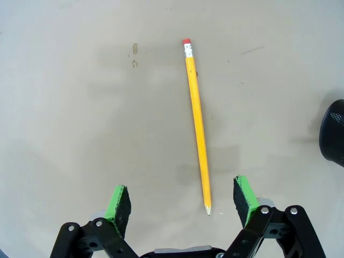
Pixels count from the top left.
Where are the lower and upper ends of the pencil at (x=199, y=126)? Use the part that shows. (x=208, y=215) and (x=186, y=38)
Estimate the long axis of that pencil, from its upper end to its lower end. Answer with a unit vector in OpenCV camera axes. (0.15, 0.96, 0.22)
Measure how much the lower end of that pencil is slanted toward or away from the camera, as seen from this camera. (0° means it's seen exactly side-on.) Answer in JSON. {"direction": "away", "degrees": 16}
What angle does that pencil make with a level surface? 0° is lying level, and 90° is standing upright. 0°
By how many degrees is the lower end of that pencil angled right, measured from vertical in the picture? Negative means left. 7
